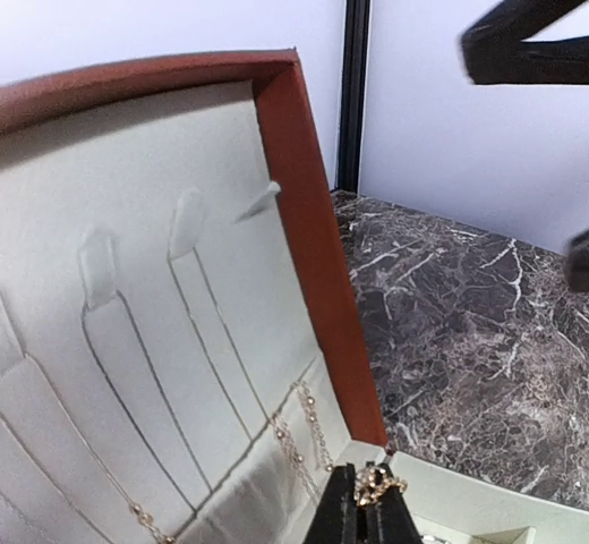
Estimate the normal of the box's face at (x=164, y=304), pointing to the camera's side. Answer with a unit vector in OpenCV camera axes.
[0.80, 0.04, -0.60]
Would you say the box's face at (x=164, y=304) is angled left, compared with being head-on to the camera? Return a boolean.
false
